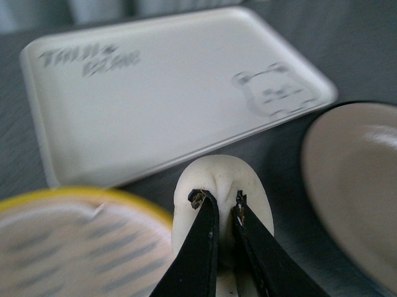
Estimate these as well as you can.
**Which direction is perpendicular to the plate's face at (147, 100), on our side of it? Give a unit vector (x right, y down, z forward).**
(0.11, -0.60, -0.79)

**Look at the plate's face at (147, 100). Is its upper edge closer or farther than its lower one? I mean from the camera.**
farther

